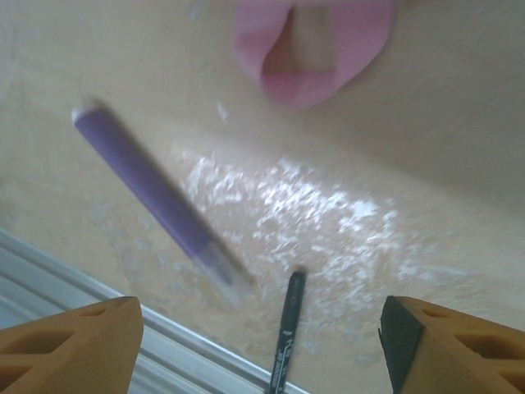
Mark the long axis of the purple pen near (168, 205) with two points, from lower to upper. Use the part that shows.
(246, 295) and (81, 104)
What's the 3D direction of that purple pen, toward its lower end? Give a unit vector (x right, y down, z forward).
x=0.63, y=0.77, z=0.11
